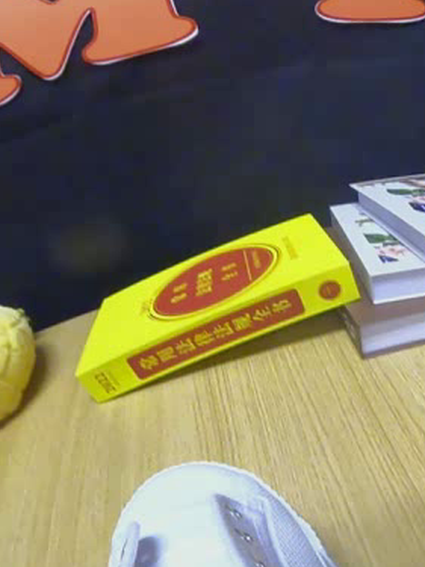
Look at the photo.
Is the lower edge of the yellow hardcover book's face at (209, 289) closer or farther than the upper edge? closer
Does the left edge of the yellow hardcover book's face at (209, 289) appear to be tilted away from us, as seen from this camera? yes
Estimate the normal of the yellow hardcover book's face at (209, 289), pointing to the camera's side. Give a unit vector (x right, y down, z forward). (-0.41, -0.82, -0.40)
